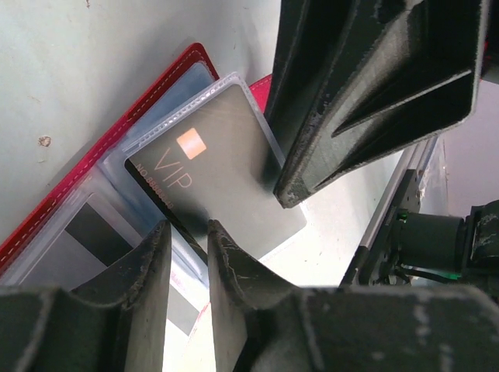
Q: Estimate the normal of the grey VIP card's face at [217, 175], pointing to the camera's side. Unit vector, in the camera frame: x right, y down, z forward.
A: [0.42, 0.41, -0.81]
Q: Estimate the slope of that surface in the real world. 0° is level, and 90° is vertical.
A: 32°
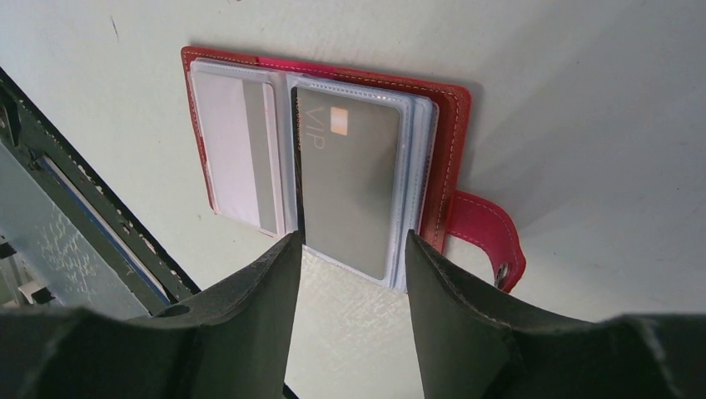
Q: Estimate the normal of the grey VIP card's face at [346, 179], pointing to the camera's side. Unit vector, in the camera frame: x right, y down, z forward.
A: [-0.53, 0.41, -0.74]
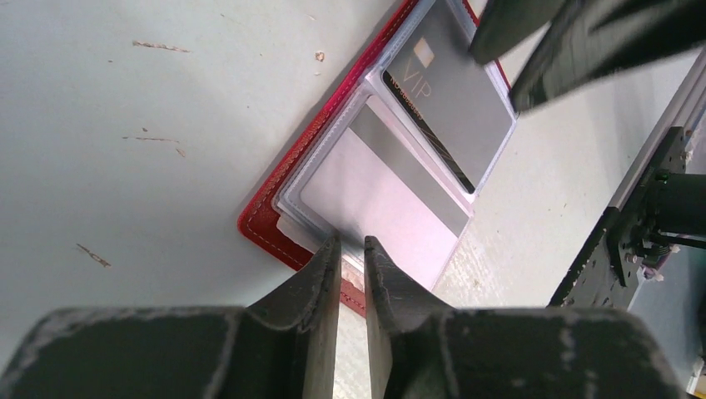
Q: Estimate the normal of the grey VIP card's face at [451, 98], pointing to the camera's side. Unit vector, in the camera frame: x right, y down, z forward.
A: [0.56, 0.11, -0.82]
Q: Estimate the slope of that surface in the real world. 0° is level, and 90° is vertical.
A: 1°
